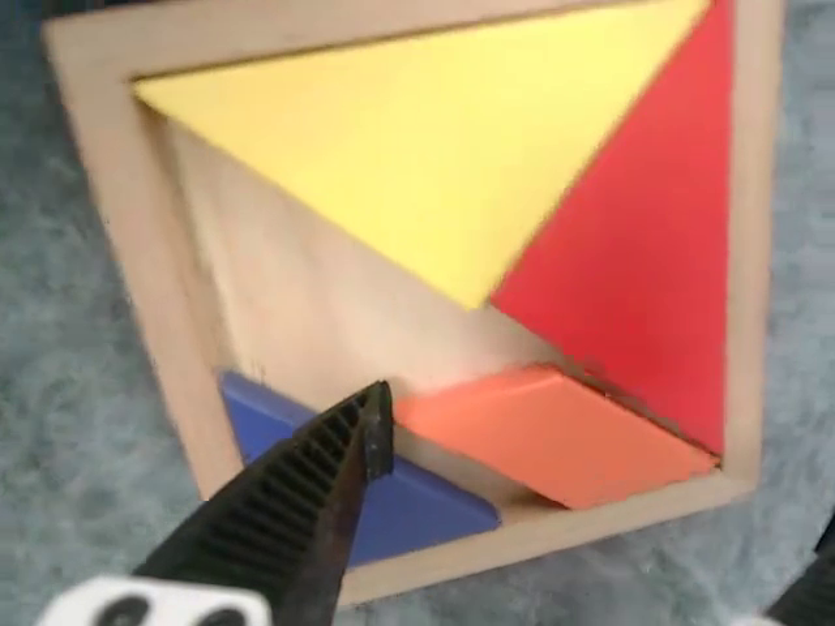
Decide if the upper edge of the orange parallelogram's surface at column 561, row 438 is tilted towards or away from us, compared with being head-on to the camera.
towards us
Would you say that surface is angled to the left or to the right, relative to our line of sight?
to the right
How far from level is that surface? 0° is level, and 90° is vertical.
2°
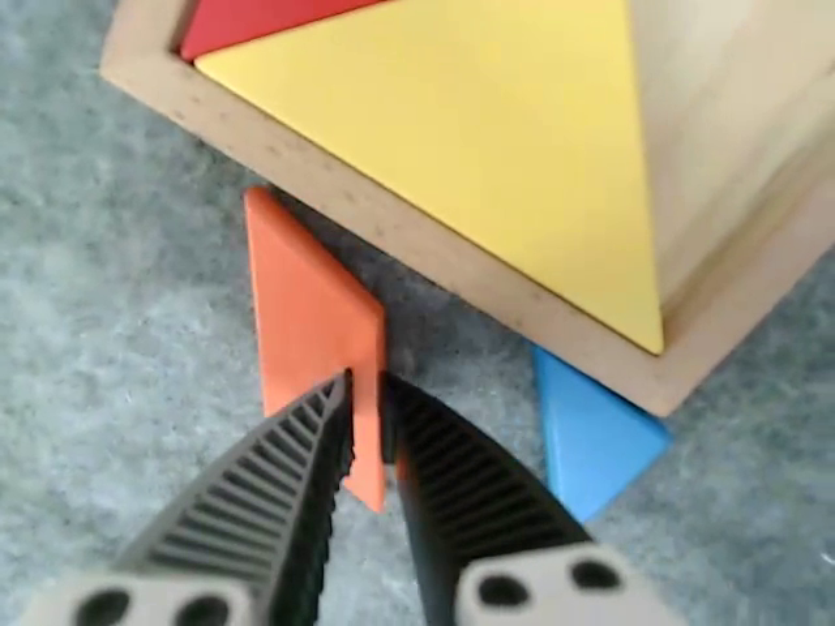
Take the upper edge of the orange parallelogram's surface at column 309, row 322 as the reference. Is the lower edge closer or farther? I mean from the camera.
farther
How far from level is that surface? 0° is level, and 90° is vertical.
18°
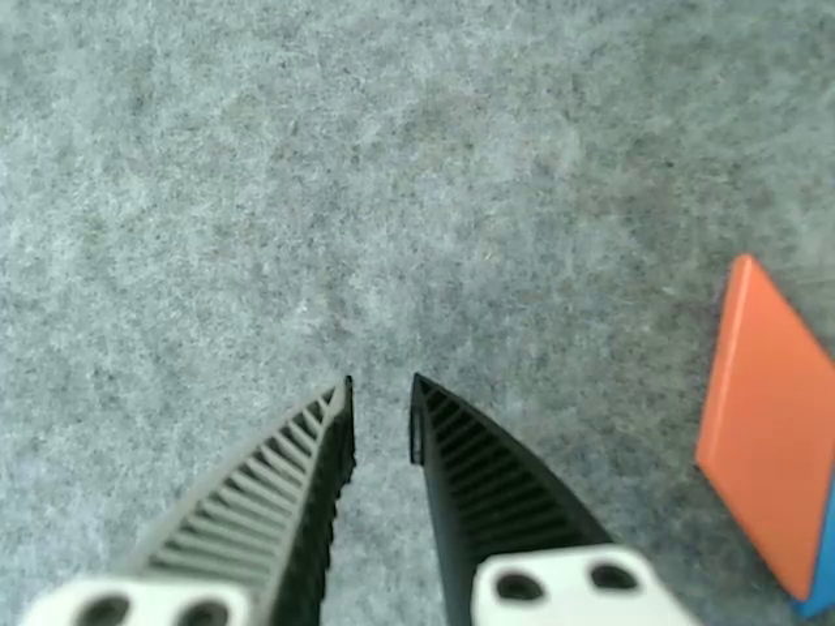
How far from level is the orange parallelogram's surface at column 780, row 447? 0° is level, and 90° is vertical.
1°
